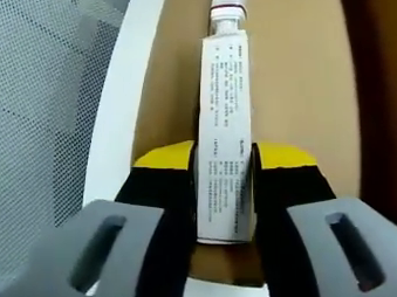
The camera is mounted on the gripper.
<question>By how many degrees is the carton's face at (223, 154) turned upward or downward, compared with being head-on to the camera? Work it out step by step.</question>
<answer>Normal (right, down, forward): x=-0.26, y=-0.13, z=-0.96
Result: 6° upward</answer>
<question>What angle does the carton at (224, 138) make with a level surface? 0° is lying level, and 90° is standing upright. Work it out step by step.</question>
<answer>Ends: upper (227, 30); lower (220, 243)
Axis, lower to upper (right, down, forward): x=0.07, y=-0.99, z=0.11
Up: x=-0.31, y=-0.09, z=-0.95
Result: 2°</answer>
